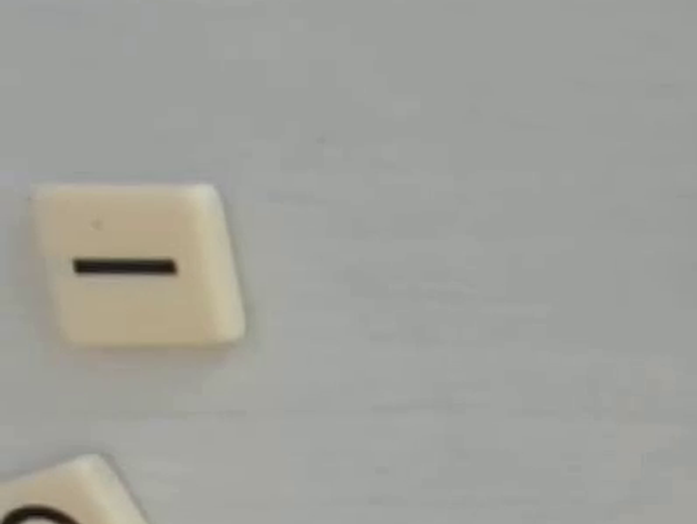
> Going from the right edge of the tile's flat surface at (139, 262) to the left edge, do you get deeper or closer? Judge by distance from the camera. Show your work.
Normal (right, down, forward): x=-0.43, y=0.20, z=-0.88
Result: deeper
